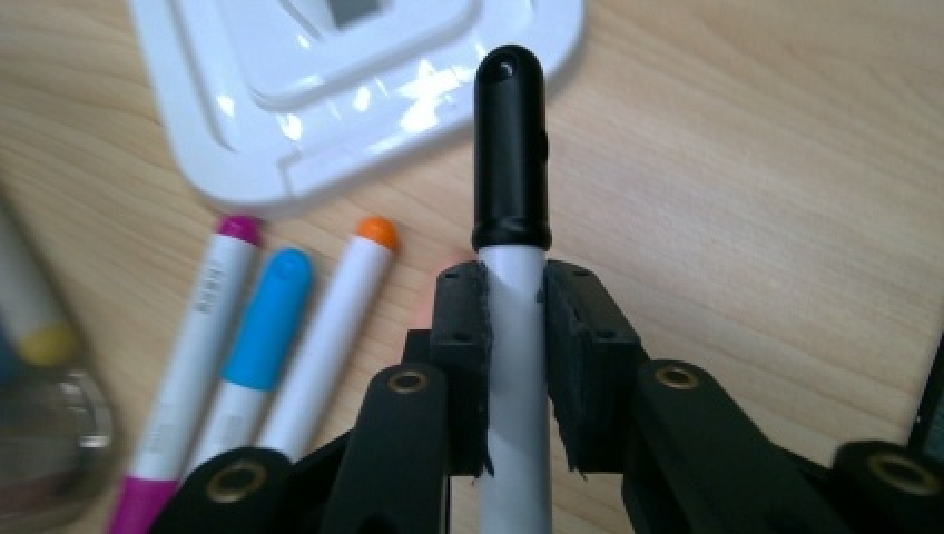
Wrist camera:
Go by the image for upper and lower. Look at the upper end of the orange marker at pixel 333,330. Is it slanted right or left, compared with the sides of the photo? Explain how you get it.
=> Ends: upper 384,219; lower 277,454
Result: Right.
